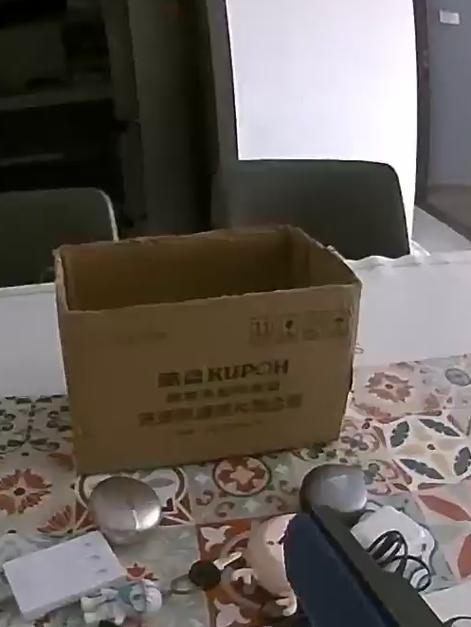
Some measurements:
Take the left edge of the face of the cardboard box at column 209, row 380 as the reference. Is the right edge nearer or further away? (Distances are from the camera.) Further away
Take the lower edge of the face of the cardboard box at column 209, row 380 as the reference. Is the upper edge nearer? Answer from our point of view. Yes
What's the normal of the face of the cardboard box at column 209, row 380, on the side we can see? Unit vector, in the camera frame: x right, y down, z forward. x=0.30, y=0.45, z=-0.84
